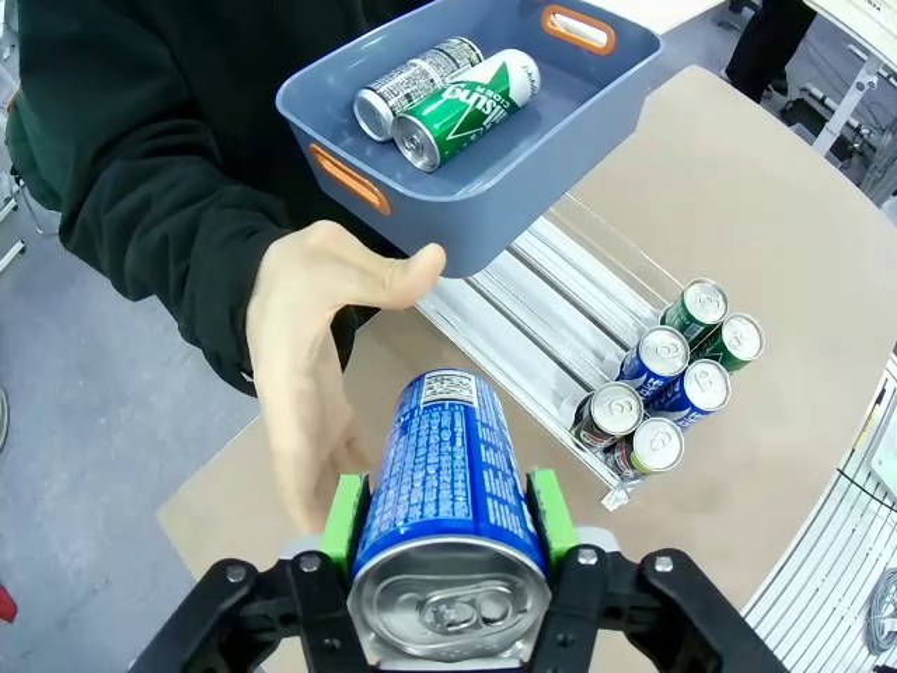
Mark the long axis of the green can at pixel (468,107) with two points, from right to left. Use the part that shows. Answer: (534,61) and (404,154)
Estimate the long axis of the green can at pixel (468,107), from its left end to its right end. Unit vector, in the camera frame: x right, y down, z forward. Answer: x=0.70, y=-0.68, z=0.22
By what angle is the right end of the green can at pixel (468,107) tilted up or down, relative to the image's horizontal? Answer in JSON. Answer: {"direction": "up", "degrees": 36}
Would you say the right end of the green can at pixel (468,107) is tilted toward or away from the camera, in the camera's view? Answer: away
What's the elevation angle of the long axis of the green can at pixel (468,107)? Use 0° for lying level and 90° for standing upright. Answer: 0°
